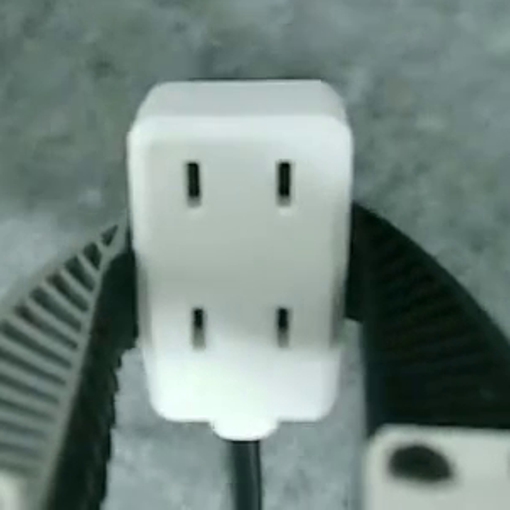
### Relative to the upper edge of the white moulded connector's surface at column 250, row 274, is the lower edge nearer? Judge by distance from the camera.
No

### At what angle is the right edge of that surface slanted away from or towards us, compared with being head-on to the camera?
Towards us by 3°

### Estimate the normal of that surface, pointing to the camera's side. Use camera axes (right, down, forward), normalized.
x=-0.03, y=0.51, z=-0.86

